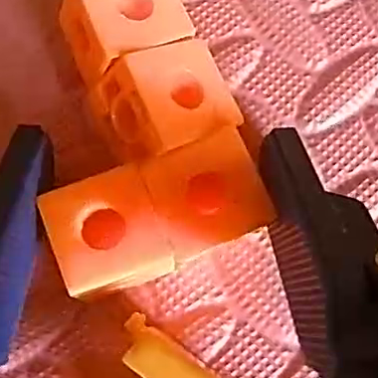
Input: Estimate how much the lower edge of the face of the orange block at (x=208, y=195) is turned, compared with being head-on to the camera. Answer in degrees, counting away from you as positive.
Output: -8
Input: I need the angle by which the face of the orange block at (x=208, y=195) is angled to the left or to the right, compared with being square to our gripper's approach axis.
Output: To the right by 2°
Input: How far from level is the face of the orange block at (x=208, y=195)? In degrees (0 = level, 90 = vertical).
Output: 5°
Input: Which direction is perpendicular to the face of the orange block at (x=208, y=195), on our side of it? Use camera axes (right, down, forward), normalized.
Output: x=0.09, y=-0.14, z=-0.99
